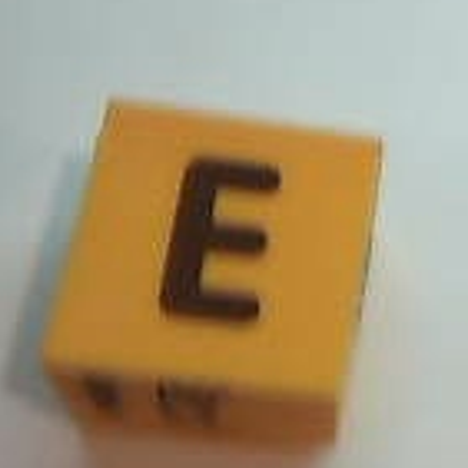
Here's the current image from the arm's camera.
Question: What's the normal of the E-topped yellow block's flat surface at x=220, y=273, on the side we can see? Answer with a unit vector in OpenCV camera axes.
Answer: [-0.07, -0.35, -0.94]

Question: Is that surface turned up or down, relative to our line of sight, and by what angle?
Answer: Up by 19 degrees

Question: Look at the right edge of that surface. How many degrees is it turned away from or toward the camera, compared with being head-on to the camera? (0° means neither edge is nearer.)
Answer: Toward by 4 degrees

